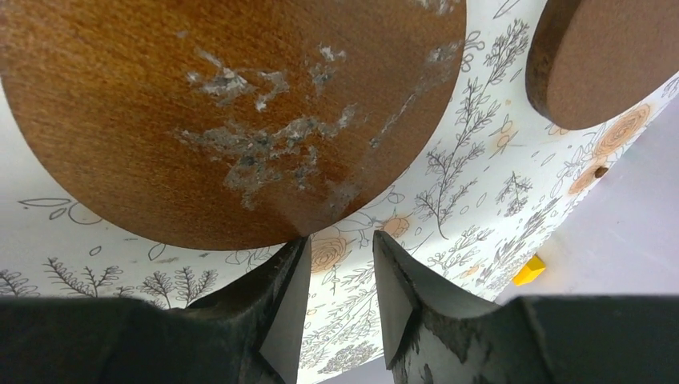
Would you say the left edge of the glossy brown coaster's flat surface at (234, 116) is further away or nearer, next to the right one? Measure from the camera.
nearer
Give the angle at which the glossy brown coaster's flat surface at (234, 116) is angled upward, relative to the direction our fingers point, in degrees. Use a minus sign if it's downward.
0
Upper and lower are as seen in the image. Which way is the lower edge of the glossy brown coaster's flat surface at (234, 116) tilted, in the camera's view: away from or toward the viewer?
away from the viewer
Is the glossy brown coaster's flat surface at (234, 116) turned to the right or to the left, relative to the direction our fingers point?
to the right
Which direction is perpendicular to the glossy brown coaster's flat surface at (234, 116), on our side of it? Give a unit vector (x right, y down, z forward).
x=0.41, y=0.69, z=-0.59
